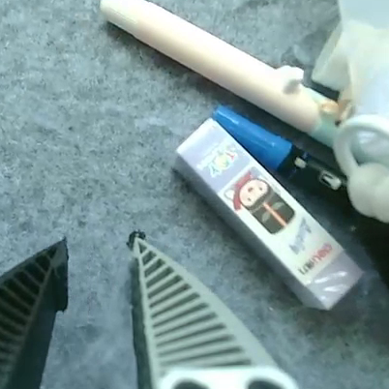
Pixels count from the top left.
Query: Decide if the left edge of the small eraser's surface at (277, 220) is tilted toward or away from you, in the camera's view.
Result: toward me
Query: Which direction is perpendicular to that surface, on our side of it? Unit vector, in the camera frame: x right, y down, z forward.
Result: x=0.19, y=-0.18, z=-0.97
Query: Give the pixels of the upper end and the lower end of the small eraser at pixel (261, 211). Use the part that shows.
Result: (189, 136) and (345, 297)
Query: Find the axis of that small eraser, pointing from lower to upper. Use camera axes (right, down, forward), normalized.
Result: x=-0.67, y=-0.74, z=0.02
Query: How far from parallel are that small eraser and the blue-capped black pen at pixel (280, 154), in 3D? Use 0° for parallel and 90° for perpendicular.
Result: 12 deg
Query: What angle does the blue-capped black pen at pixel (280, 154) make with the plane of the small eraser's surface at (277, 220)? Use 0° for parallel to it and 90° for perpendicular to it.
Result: 0 deg
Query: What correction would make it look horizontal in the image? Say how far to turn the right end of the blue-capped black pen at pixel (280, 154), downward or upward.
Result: turn it 33 deg upward
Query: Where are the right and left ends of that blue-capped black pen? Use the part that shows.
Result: (353, 203) and (214, 111)
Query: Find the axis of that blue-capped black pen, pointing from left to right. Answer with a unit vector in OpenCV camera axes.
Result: x=0.81, y=0.59, z=0.04
